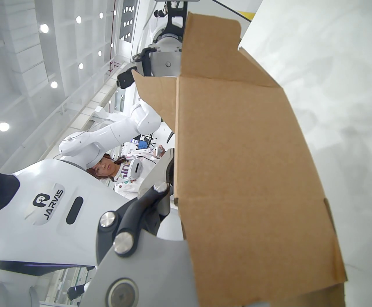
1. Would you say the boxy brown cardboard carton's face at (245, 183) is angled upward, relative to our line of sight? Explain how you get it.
Normal (right, down, forward): (0.10, -0.34, -0.94)
Result: Yep
